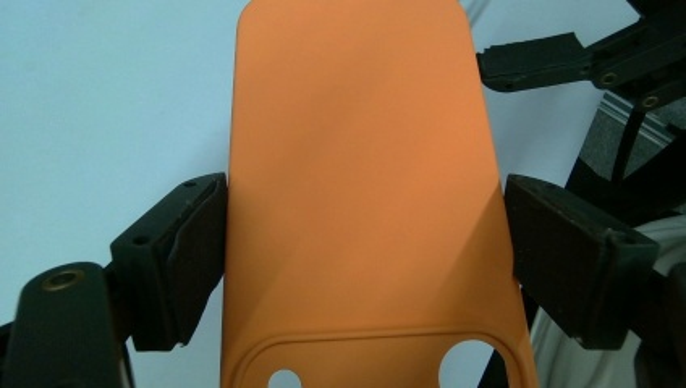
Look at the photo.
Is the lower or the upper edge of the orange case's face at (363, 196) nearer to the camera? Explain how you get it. Normal (right, down, forward): x=0.00, y=-0.24, z=-0.97
Result: lower
